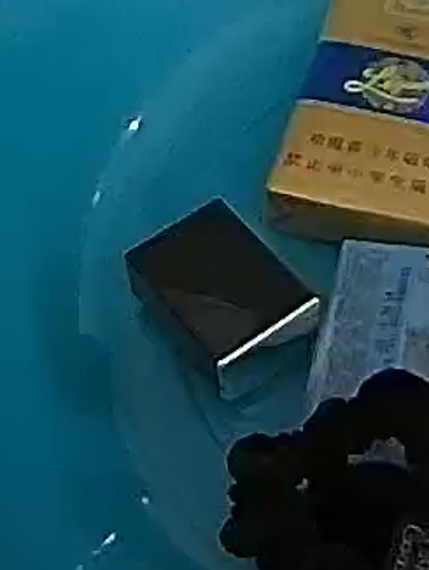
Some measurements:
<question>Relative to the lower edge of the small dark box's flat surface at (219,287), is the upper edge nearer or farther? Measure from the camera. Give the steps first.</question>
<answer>Normal (right, down, forward): (-0.05, -0.47, -0.88)
Result: farther</answer>
